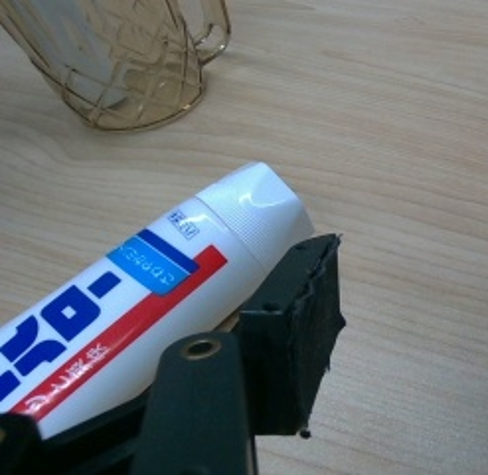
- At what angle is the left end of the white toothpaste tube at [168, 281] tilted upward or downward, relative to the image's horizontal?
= Down by 38 deg
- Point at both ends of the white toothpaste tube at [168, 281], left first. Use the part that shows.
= [1, 410] and [287, 187]
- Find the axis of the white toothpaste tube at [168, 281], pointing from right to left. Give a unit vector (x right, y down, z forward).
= (-0.76, 0.65, -0.09)
